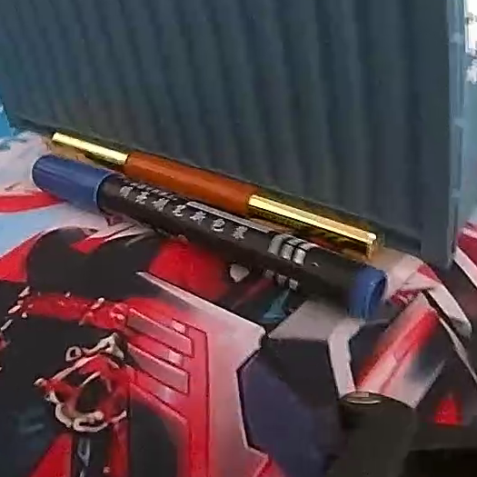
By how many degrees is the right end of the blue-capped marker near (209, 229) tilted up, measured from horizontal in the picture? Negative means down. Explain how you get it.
Ends: right (383, 295); left (34, 164)
Result: -20

